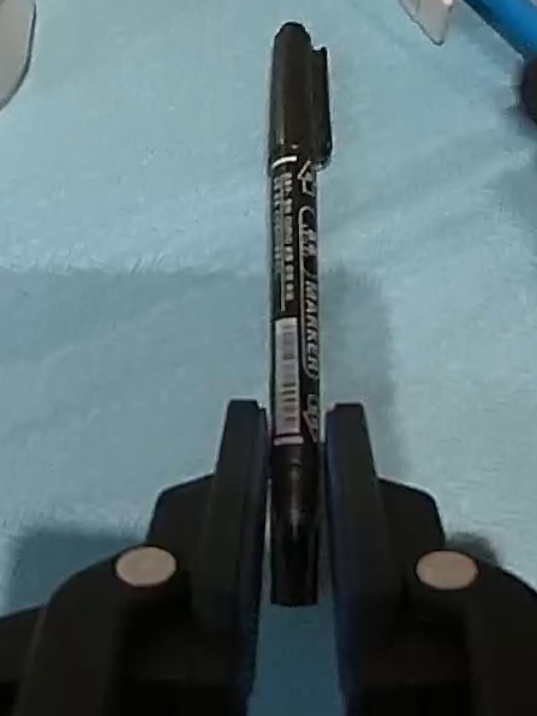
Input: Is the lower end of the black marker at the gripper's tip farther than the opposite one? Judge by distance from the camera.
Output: no
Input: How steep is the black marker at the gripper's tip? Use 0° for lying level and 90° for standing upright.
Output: 0 degrees
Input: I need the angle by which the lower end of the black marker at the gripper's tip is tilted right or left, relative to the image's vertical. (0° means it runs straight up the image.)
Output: 0 degrees
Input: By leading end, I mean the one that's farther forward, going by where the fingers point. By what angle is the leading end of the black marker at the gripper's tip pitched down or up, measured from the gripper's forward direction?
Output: up by 43 degrees
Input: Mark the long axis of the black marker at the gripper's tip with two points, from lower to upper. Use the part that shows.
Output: (x=294, y=606) and (x=297, y=22)
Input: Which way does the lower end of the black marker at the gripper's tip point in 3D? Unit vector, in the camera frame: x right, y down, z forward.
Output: (-0.02, 0.92, -0.38)
